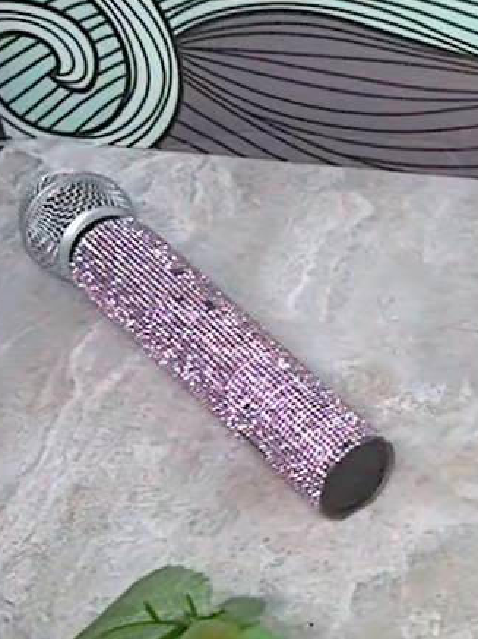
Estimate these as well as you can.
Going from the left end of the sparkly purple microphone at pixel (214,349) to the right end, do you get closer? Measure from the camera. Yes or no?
Yes
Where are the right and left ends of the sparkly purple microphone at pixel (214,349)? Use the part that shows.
(375,494) and (31,185)
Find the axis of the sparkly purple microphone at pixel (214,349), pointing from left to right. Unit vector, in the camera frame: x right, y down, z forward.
(0.55, 0.47, -0.69)
